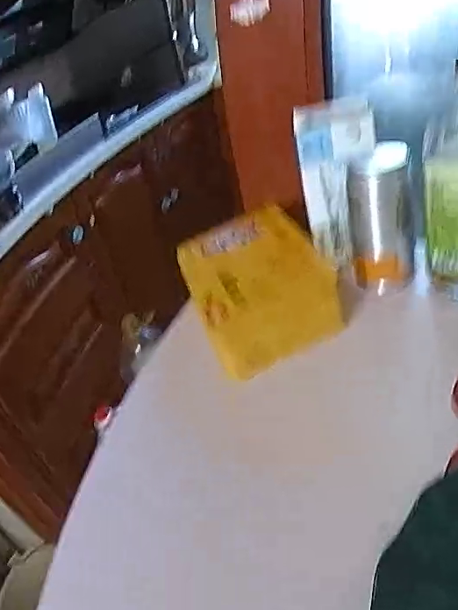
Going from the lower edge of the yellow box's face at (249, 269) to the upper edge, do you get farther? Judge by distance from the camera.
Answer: Yes
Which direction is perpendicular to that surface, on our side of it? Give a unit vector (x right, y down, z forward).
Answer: [-0.32, -0.80, -0.50]
